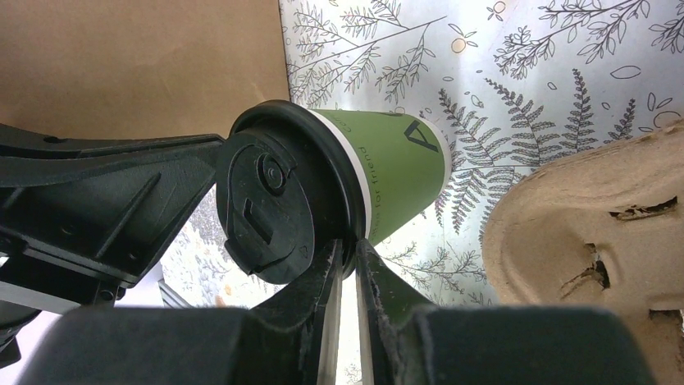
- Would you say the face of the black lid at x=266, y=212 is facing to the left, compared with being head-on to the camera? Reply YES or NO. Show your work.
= Normal (right, down, forward): x=-0.60, y=0.27, z=-0.75
Result: YES
